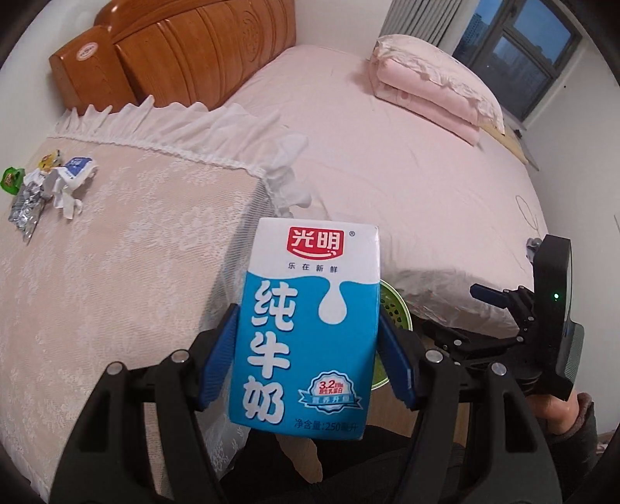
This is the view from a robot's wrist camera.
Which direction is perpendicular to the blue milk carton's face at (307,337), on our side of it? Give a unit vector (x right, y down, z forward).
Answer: x=-0.04, y=-0.43, z=-0.90
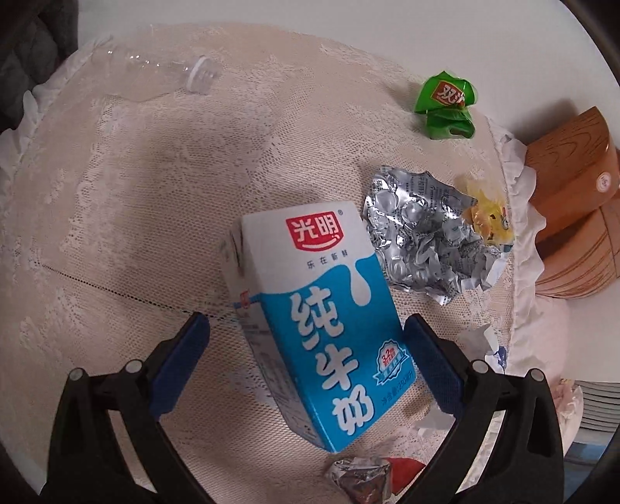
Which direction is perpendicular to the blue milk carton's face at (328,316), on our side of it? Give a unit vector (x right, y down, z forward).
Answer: x=0.47, y=-0.27, z=-0.84
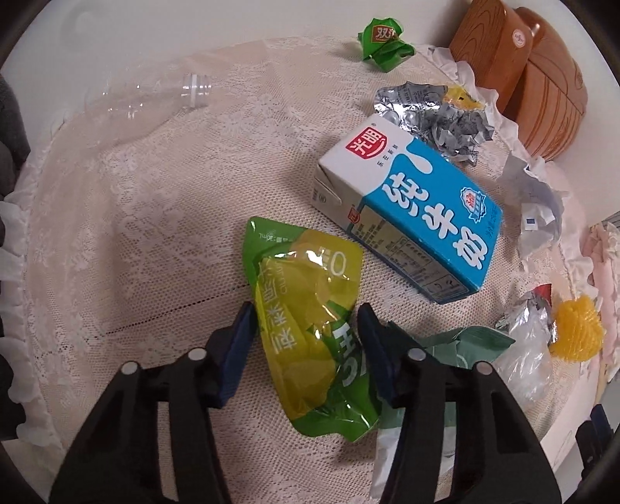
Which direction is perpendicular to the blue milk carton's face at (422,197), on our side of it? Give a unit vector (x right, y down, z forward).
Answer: x=0.06, y=-0.31, z=-0.95
